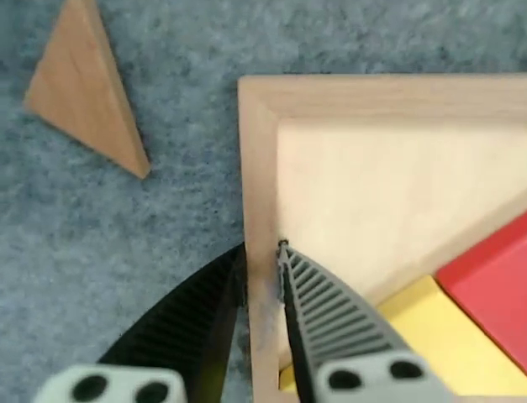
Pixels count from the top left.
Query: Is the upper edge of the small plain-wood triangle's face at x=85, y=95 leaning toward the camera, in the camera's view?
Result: Yes.
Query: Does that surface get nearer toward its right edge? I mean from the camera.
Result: Yes.
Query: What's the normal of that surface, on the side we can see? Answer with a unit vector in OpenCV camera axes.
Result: (-0.16, 0.49, -0.86)
